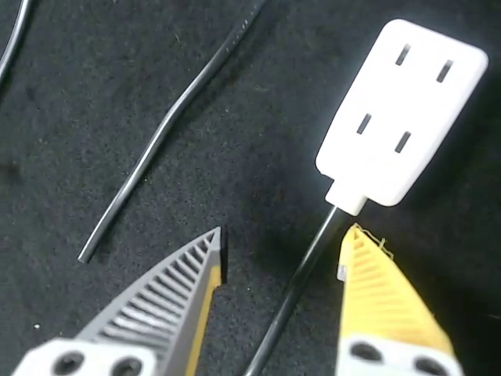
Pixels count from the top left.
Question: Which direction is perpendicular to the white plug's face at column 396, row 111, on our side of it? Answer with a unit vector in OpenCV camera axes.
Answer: (-0.33, 0.01, -0.94)

